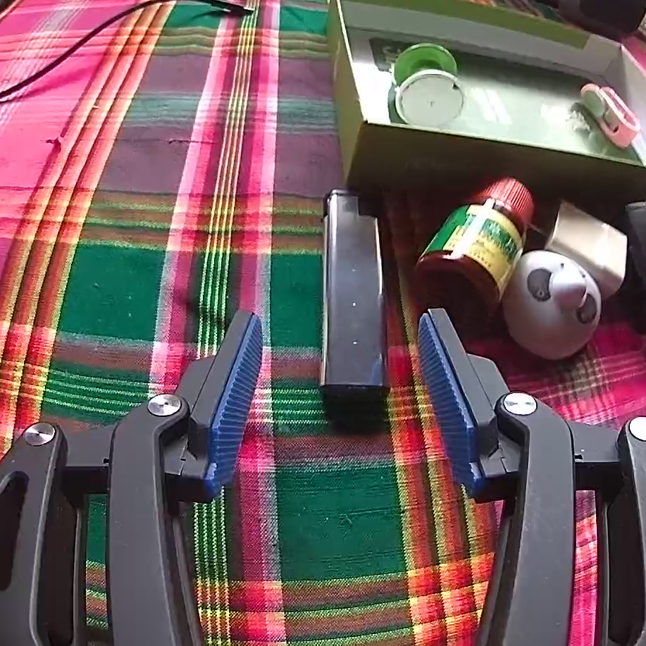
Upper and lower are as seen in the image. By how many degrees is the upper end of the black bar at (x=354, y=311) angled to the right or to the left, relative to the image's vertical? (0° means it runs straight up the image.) 0 degrees
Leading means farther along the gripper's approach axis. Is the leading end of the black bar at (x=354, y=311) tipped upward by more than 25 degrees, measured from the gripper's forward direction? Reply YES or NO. YES
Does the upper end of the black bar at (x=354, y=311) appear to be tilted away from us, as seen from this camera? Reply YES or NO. YES
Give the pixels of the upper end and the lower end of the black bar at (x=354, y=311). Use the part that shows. (x=353, y=190) and (x=354, y=432)
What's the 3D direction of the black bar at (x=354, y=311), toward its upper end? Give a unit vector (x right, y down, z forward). (0.03, -0.93, 0.36)
